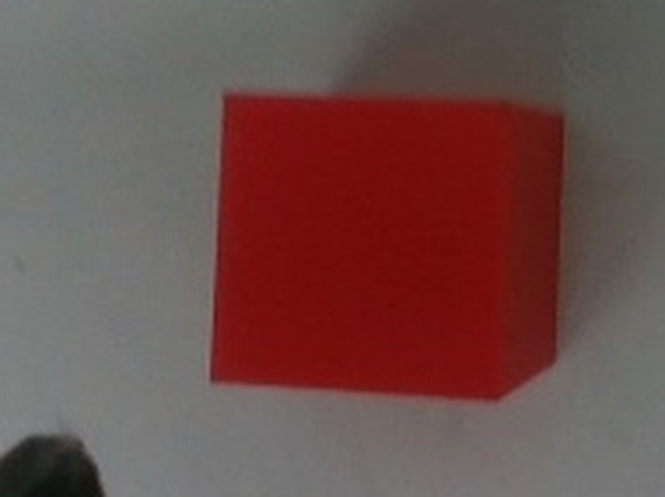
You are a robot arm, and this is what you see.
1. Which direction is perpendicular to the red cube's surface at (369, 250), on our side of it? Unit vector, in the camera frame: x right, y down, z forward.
(-0.30, 0.04, -0.95)
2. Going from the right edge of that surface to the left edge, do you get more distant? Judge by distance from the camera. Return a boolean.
True
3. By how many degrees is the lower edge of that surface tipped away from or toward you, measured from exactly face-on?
2° away from me
